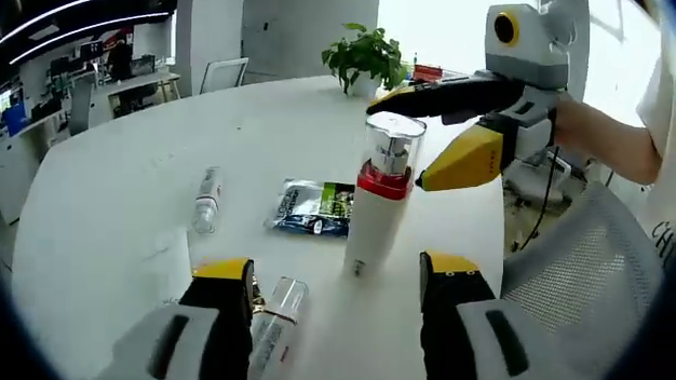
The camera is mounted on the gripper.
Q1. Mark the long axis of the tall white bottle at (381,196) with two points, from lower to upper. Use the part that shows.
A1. (358,277) and (399,113)

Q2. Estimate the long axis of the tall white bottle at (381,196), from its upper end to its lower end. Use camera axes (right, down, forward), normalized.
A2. (-0.12, 0.84, 0.52)

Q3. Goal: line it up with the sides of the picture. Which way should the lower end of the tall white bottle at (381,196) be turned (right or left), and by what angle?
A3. Turn it right by 14 deg

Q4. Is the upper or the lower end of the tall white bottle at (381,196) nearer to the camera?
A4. The upper end

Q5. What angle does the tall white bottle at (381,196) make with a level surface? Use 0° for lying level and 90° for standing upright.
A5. 86 deg

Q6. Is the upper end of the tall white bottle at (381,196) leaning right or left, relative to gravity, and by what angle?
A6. Right by 1 deg

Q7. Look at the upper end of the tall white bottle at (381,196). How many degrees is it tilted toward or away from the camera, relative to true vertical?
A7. Away from the camera by 4 deg

